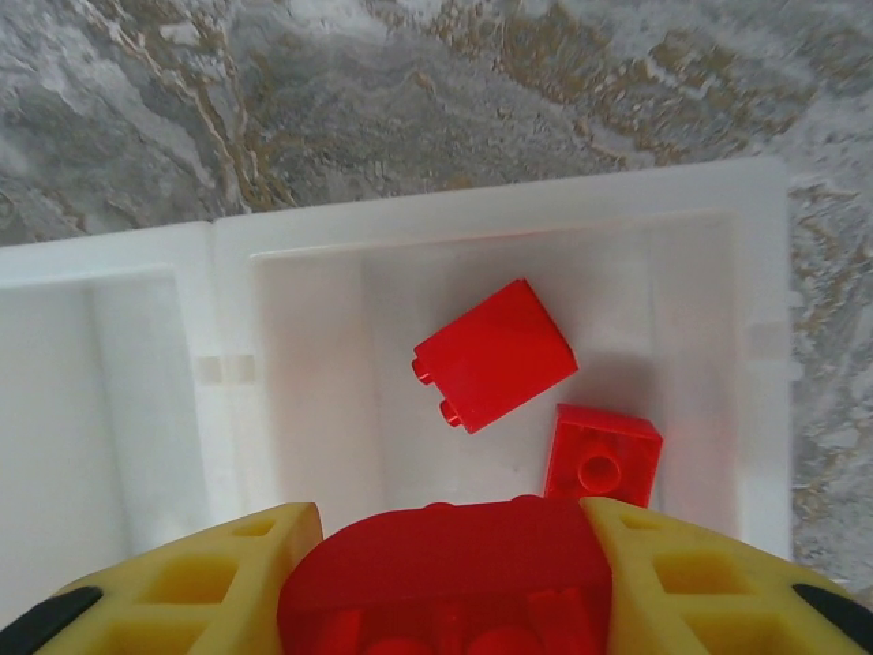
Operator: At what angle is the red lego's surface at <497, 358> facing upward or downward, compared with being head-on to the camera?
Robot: Downward by 6°
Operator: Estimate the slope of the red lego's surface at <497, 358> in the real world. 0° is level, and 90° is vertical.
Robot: 4°
